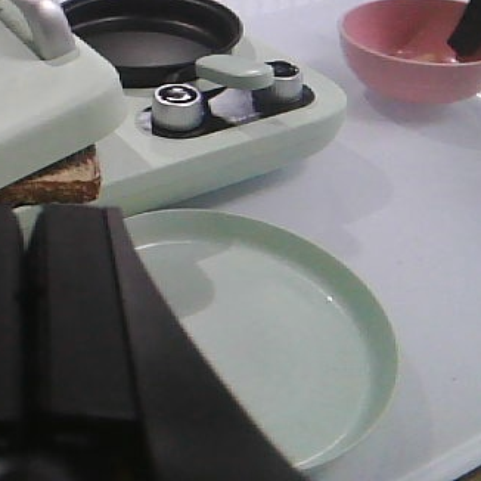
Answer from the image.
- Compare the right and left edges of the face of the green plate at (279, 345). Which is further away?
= Right
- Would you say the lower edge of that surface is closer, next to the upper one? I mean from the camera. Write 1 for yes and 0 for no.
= 1
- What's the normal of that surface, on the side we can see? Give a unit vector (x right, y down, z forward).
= (0.08, -0.76, -0.65)
